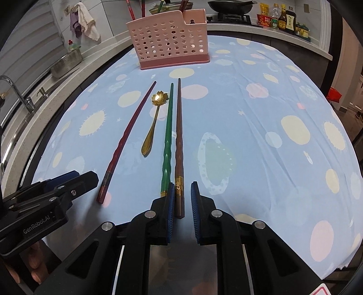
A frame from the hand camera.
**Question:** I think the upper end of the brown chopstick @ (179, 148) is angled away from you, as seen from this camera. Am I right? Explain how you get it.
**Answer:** Ends: upper (179, 78); lower (179, 218)
Axis, lower to upper (right, down, forward): (-0.01, -0.81, 0.59)
Result: Yes

